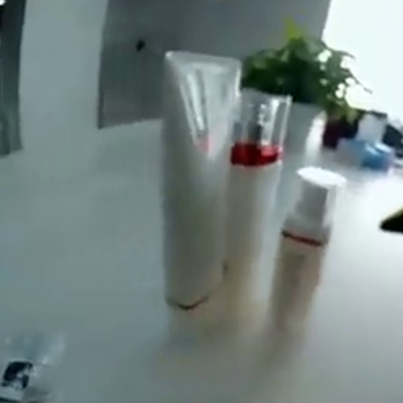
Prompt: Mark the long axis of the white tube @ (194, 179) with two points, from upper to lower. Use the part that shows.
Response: (201, 52) and (195, 308)

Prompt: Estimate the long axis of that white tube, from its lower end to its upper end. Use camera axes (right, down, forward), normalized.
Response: [0.00, -0.94, -0.34]

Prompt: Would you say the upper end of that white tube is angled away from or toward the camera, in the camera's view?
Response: Toward the camera.

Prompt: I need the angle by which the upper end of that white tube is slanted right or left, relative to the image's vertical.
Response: 1° right.

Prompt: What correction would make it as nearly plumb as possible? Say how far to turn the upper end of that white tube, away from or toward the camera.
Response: Turn it 1° toward the camera.

